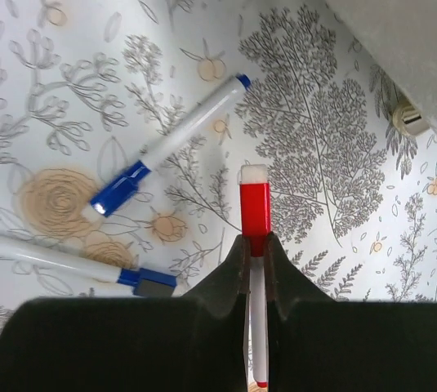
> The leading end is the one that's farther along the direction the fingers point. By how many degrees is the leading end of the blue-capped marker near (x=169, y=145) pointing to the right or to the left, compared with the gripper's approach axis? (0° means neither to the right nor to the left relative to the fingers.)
48 degrees right
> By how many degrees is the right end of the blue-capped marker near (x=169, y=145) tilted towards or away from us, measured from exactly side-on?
4 degrees away
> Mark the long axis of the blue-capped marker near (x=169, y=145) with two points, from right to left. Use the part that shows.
(x=247, y=76) and (x=86, y=218)
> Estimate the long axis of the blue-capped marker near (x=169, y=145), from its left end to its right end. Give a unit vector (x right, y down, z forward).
[0.72, -0.69, 0.07]
